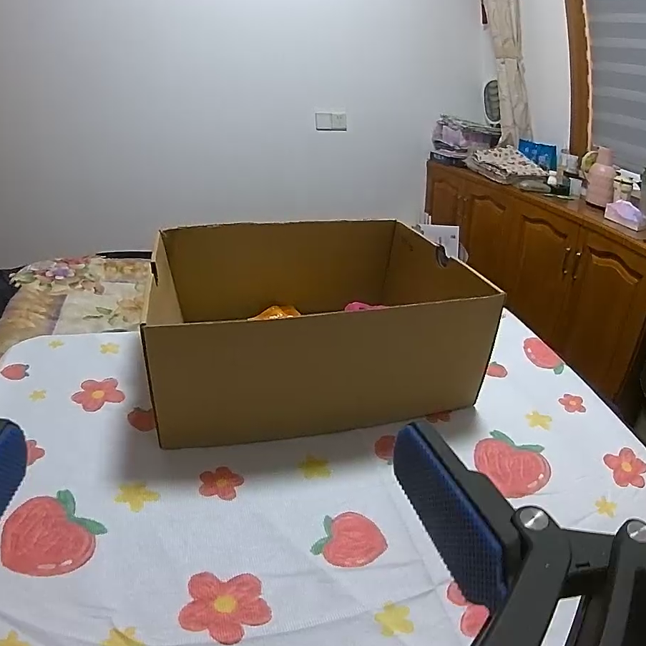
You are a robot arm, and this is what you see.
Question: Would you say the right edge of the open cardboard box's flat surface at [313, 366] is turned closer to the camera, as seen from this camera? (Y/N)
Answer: N

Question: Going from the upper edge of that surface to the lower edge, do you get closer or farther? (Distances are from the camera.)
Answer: Farther

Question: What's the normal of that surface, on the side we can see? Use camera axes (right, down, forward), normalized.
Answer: [0.29, 0.50, -0.81]

